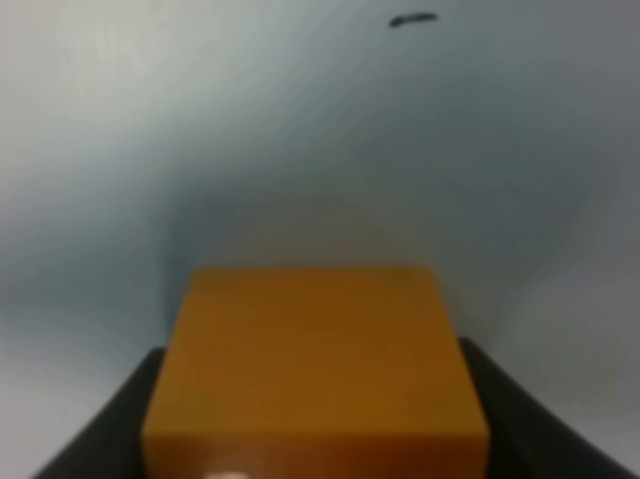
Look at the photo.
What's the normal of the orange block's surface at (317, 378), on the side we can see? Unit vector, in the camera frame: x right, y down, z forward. [0.01, -0.84, -0.54]
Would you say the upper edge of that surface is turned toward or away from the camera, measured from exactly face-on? away
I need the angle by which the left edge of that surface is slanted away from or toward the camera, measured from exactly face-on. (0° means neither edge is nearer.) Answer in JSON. {"direction": "toward", "degrees": 1}
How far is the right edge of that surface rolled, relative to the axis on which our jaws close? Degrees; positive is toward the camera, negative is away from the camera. 1
